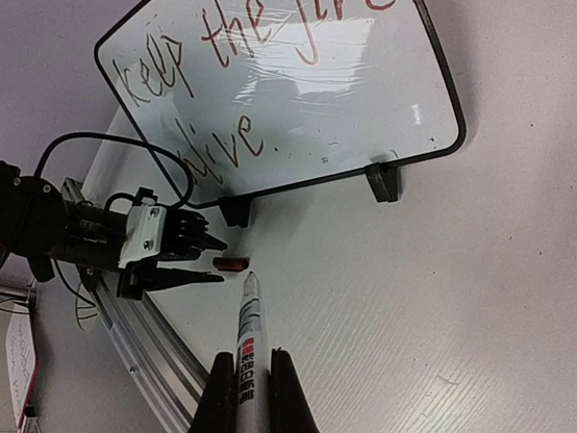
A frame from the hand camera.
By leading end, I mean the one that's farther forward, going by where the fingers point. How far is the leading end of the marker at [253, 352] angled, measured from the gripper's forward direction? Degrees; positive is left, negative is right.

1

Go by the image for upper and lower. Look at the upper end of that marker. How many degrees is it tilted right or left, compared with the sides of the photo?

1 deg left.

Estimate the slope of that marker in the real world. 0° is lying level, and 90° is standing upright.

44 deg.

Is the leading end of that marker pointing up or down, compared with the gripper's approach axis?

Down.

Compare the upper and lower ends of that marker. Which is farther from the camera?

Upper.

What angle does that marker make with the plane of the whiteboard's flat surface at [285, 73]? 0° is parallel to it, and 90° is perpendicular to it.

47 deg.

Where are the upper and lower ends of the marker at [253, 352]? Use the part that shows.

[251, 272] and [254, 432]

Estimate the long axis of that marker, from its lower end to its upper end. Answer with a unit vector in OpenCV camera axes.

[-0.11, -0.15, 0.98]

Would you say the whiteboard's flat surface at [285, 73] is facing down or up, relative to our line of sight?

Down.

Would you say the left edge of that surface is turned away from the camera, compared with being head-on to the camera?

Yes.

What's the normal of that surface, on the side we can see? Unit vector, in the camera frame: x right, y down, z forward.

[-0.34, 0.66, -0.67]

